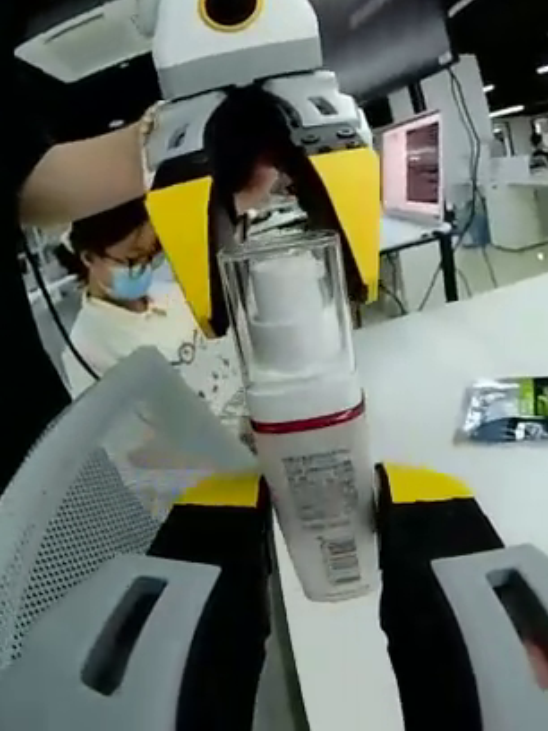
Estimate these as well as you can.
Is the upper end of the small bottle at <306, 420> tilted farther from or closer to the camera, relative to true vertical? farther
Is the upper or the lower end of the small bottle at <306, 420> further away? lower
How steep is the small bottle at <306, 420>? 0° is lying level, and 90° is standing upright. 80 degrees
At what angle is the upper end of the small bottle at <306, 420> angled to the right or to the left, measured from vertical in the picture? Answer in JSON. {"direction": "left", "degrees": 10}
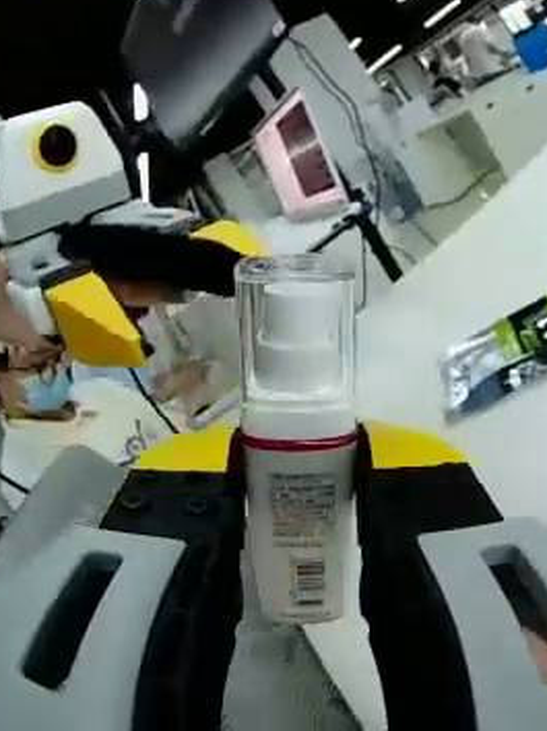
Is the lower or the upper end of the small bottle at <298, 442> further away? lower
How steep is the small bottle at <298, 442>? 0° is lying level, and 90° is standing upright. 58 degrees
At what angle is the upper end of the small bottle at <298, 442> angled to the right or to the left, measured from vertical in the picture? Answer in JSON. {"direction": "left", "degrees": 2}
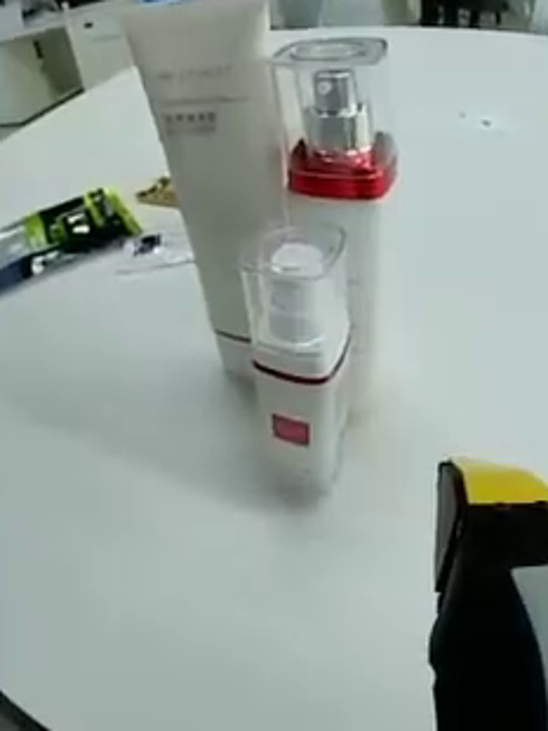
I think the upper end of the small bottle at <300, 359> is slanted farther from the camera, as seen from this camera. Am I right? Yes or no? no
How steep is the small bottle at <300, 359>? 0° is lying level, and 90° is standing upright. 84 degrees
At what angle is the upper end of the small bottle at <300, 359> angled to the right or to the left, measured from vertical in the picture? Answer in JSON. {"direction": "left", "degrees": 4}
